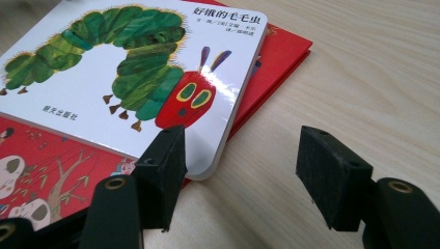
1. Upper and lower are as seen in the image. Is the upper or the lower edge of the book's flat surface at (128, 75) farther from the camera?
upper
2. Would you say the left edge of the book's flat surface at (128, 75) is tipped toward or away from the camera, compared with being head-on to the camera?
away
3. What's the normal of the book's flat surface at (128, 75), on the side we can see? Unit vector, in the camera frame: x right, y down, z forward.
[-0.10, -0.49, -0.86]
